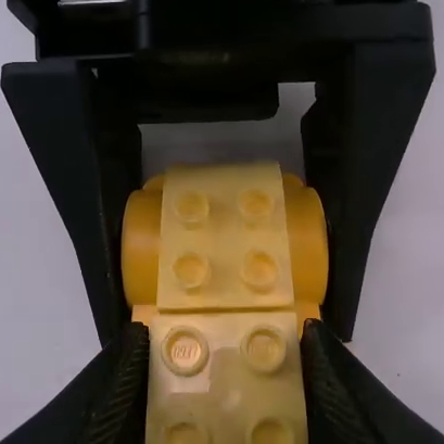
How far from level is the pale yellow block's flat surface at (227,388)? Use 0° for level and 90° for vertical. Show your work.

Normal (right, down, forward): [-0.04, -0.43, -0.90]
Up: [-0.02, -0.43, -0.90]
Result: 1°

